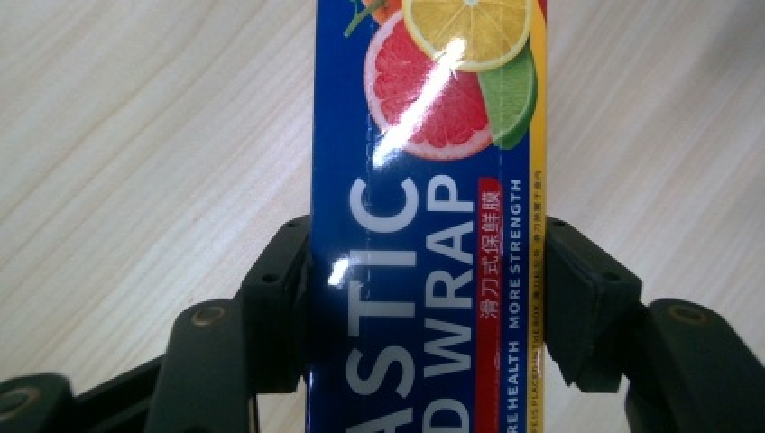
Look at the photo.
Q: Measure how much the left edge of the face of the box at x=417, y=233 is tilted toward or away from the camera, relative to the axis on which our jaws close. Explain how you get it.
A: Normal (right, down, forward): x=0.02, y=-0.03, z=-1.00
Line between the fingertips: x=1.00, y=0.00, z=0.00
Result: toward by 1°
